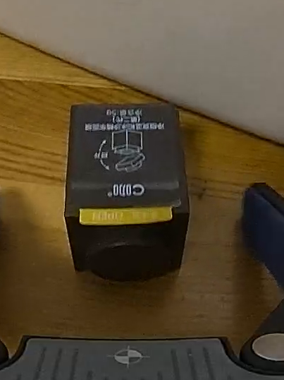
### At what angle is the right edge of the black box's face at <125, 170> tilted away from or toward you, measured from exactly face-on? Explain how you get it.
Normal (right, down, forward): [0.00, -0.58, -0.82]
Result: 1° toward me

